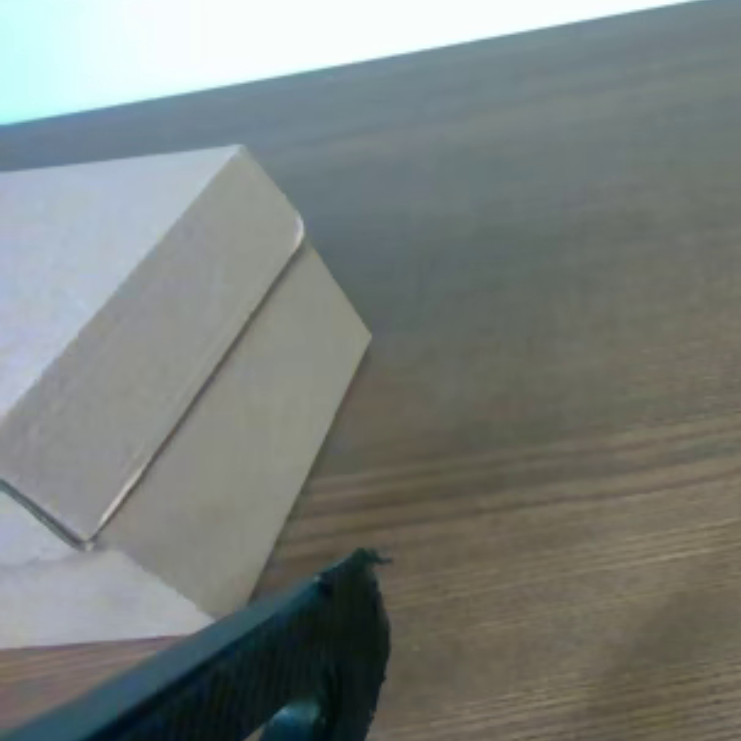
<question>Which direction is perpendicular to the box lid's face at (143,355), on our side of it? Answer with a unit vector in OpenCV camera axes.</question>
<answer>x=0.83, y=-0.03, z=-0.55</answer>
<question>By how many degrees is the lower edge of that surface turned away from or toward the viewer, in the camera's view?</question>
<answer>Toward the viewer by 3 deg</answer>
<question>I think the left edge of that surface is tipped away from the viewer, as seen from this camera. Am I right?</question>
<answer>No</answer>
